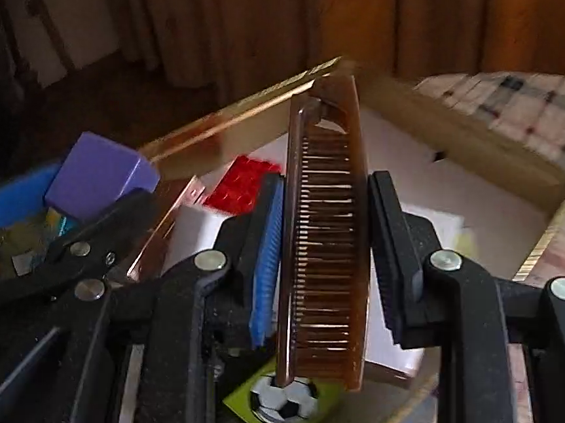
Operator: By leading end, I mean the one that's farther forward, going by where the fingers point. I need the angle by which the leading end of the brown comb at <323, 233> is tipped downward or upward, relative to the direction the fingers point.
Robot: 37 degrees up
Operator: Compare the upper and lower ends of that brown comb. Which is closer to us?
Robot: Lower
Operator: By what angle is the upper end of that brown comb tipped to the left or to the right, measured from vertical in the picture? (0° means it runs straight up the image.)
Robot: 1 degree right
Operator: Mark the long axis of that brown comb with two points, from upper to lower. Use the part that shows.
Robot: <326, 75> and <320, 389>
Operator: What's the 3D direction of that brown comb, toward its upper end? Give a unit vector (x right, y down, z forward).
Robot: (0.07, -0.94, 0.32)
